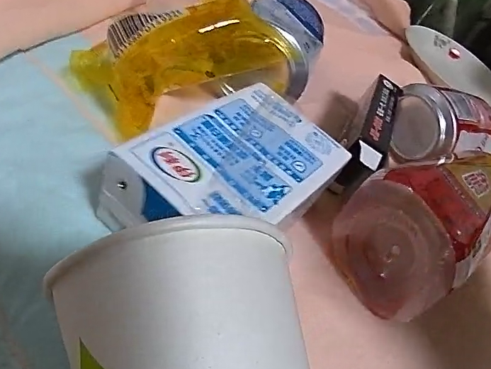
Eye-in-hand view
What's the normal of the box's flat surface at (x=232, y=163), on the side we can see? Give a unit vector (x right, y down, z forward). [0.40, -0.63, -0.67]
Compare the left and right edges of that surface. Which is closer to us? the left edge
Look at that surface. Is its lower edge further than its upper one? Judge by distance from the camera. no
